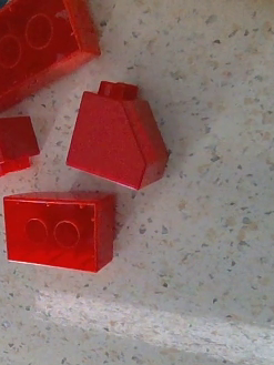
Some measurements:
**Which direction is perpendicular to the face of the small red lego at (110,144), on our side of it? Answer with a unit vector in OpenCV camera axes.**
(-0.28, 0.11, -0.95)

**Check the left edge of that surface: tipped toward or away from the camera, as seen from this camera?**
Away.

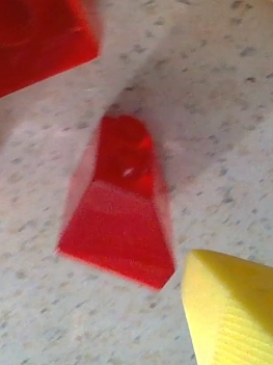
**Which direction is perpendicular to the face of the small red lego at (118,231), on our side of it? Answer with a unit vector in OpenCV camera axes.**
(0.01, 0.59, -0.81)

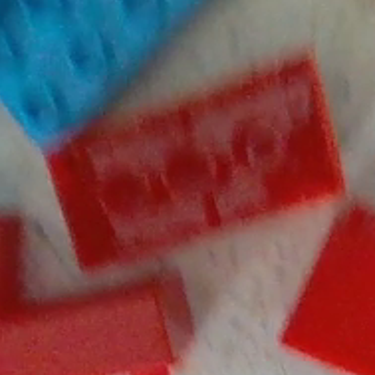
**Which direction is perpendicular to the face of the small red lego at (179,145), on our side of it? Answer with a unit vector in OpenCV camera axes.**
(-0.21, 0.04, -0.98)

